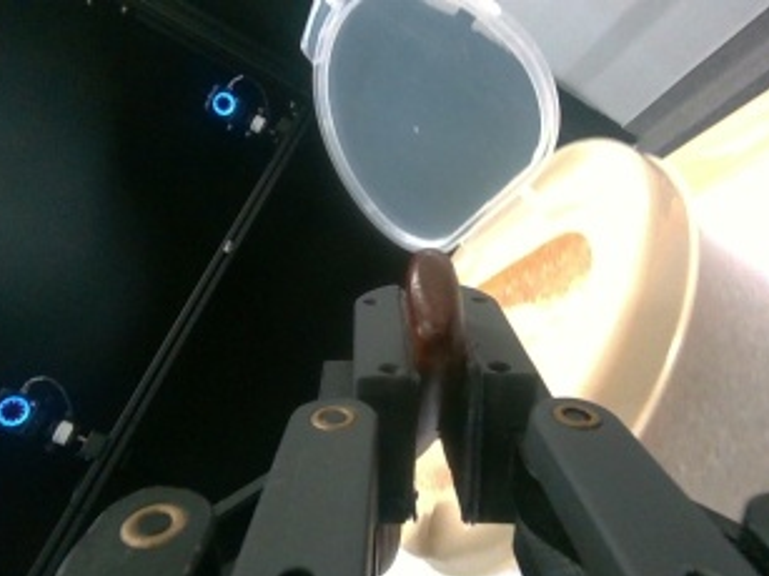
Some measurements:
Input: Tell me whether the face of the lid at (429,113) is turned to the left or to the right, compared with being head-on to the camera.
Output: left
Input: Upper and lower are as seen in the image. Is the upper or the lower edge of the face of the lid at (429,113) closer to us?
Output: upper
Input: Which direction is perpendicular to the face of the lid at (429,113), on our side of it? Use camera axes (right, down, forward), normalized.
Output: (-0.65, 0.62, -0.44)
